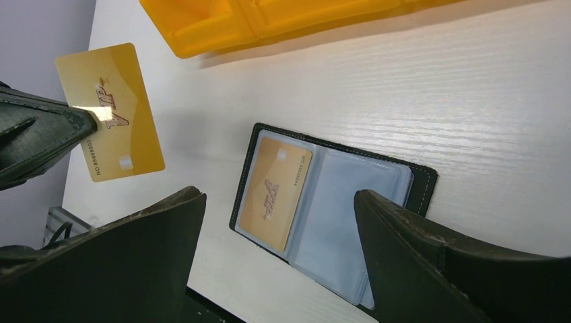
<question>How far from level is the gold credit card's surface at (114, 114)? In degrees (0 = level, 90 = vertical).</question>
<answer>39°</answer>
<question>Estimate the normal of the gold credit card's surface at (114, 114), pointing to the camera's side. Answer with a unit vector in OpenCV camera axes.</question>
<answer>[-0.01, 0.17, -0.99]</answer>
